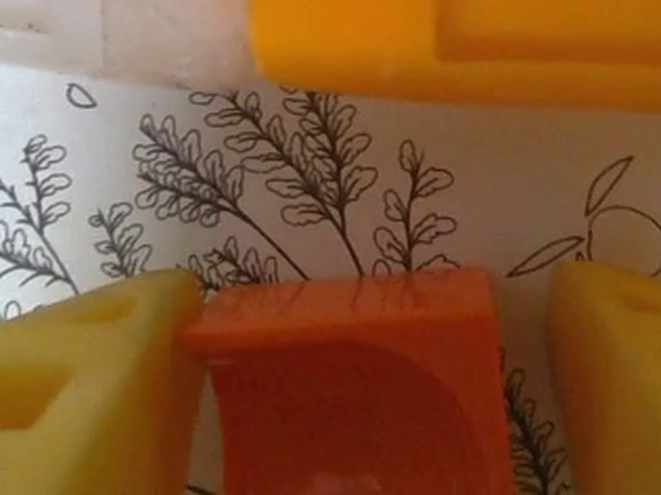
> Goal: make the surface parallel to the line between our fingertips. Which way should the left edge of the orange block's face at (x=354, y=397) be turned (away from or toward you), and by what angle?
Turn it toward me by 7°
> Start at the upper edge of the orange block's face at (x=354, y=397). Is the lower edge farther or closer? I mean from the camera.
Farther
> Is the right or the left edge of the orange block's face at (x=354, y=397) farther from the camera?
Left
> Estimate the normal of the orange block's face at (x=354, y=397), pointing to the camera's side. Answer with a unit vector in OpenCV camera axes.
[-0.16, 0.49, -0.86]
